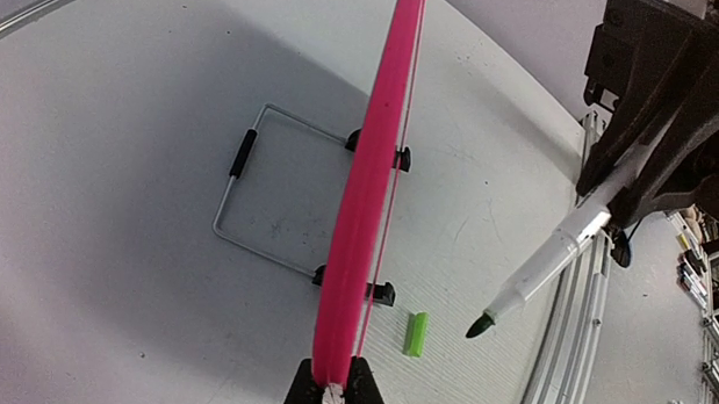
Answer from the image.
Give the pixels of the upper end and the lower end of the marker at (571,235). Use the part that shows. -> (662,119) and (467,338)
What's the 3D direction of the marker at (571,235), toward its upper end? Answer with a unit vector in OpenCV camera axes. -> x=0.79, y=-0.60, z=0.15
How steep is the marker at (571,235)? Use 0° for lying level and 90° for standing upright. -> 28°
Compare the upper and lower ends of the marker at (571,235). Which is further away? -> Upper
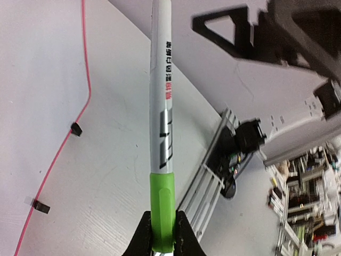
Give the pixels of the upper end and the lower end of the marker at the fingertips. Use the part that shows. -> (160,0) and (163,253)
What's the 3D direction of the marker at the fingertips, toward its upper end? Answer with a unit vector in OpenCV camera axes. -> x=-0.01, y=-1.00, z=0.06
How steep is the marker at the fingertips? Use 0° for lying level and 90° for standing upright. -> 22°
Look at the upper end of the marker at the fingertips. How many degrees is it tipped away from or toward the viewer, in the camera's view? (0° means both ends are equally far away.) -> Away by 7°
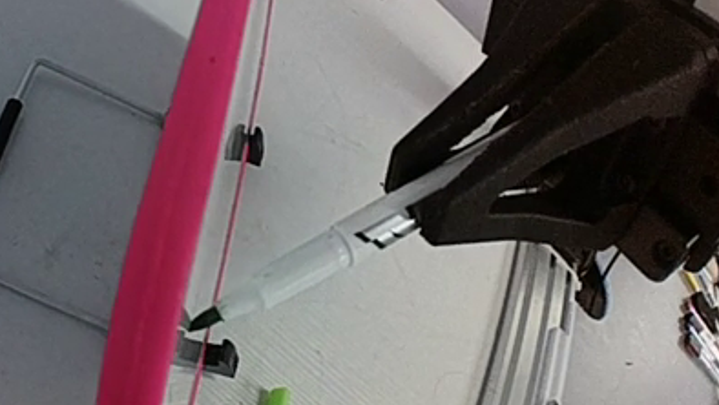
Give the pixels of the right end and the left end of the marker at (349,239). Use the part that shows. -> (502,135) and (191,334)
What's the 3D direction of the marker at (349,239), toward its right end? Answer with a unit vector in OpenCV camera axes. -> x=0.80, y=-0.50, z=0.32
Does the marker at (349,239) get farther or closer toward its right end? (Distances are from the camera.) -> Farther
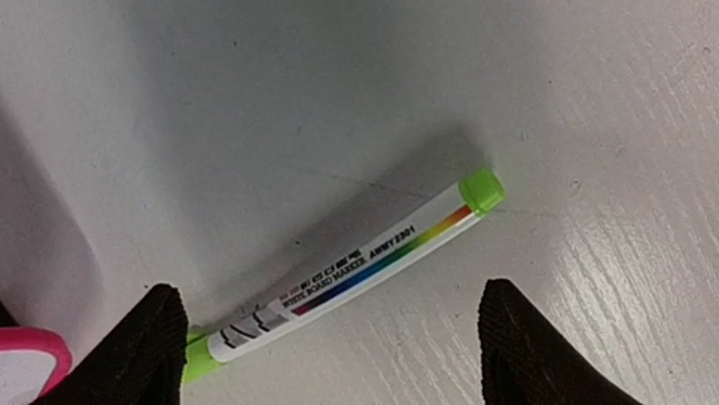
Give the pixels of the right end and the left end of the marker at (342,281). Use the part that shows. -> (500,182) and (176,365)
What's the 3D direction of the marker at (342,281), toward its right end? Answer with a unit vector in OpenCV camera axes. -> x=0.76, y=-0.51, z=-0.40
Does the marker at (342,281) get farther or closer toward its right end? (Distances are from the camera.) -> Closer
